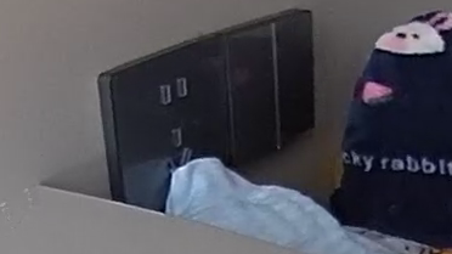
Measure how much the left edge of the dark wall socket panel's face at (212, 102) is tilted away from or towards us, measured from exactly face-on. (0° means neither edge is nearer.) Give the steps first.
Normal (right, down, forward): (0.79, 0.14, -0.60)
Result: 52 degrees towards
